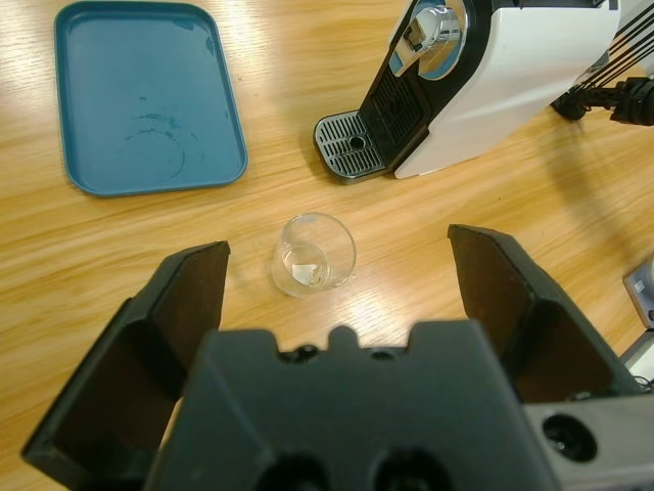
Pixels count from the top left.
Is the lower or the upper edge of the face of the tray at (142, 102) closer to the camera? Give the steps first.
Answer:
Normal (right, down, forward): (0.29, -0.27, -0.92)
Result: the lower edge
